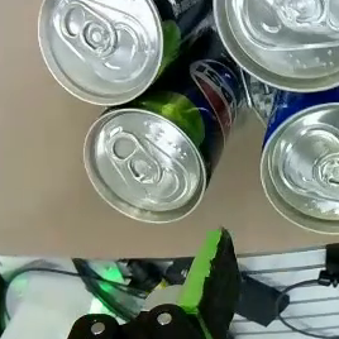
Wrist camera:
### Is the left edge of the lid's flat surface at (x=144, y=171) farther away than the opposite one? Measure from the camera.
Yes

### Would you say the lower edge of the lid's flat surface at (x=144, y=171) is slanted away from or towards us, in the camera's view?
Away

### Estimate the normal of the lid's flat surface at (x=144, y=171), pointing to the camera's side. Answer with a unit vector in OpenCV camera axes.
[-0.32, 0.52, -0.80]

